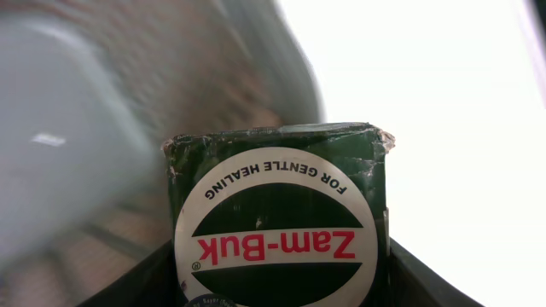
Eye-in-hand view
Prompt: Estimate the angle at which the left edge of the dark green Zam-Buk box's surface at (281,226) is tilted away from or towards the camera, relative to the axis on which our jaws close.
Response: Away by 4°

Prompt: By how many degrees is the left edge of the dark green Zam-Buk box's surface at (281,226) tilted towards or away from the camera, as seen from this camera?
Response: Away by 2°

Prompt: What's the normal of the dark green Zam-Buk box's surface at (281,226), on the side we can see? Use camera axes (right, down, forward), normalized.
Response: x=-0.07, y=0.00, z=-1.00

